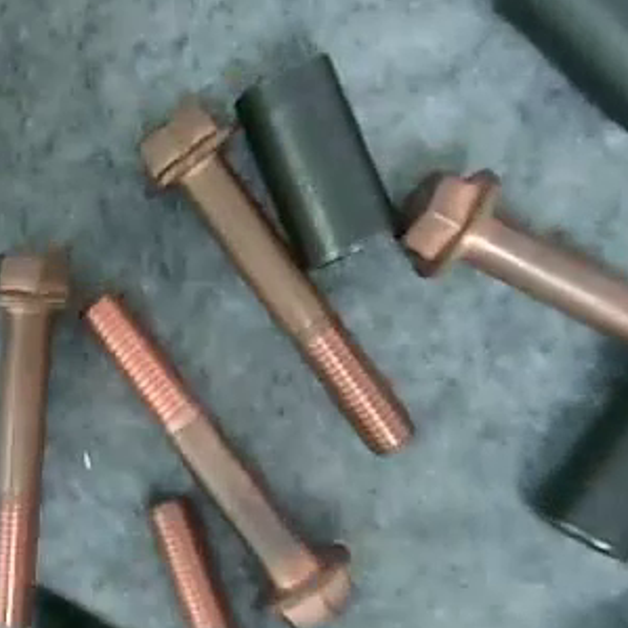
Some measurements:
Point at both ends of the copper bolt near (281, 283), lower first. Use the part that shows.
(400, 448) and (163, 120)
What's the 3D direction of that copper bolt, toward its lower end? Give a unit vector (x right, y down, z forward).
(0.57, 0.80, 0.18)
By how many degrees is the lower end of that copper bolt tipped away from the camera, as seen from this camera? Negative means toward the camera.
8
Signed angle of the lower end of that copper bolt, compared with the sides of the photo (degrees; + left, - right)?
-36
